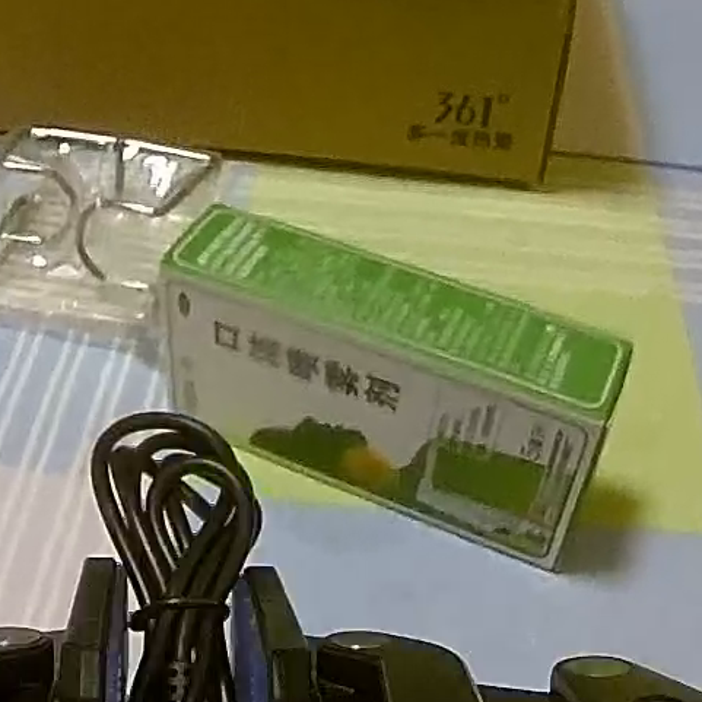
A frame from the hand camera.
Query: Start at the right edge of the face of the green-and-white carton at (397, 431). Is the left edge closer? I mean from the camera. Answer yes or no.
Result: no
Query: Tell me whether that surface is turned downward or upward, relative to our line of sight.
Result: down
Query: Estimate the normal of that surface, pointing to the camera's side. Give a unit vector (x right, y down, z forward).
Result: (-0.41, 0.60, -0.69)
